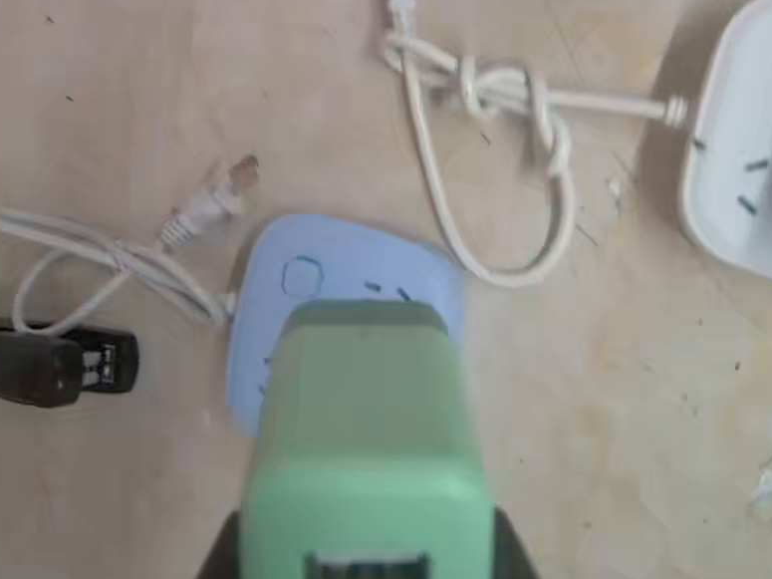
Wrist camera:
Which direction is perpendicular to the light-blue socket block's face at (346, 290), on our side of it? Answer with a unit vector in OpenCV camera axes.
[-0.32, 0.06, -0.94]
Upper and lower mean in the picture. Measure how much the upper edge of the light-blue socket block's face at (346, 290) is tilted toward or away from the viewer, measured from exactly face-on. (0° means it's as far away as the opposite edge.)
3° toward the viewer
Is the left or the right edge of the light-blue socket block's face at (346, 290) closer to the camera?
The right edge
